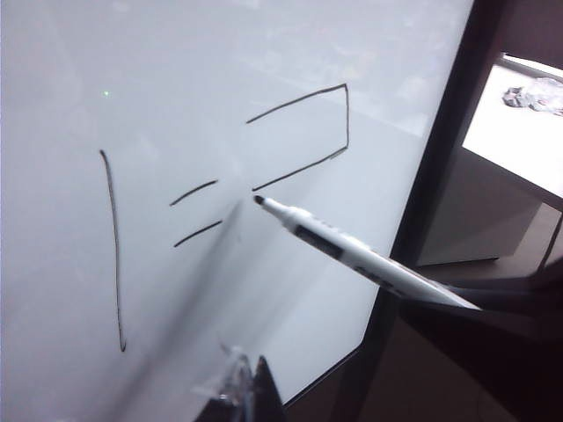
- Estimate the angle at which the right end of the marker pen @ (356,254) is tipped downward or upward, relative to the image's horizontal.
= 29° down.
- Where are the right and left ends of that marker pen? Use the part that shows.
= (473,318) and (253,198)
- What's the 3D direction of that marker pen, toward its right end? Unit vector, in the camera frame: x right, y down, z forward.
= (0.86, 0.47, -0.19)
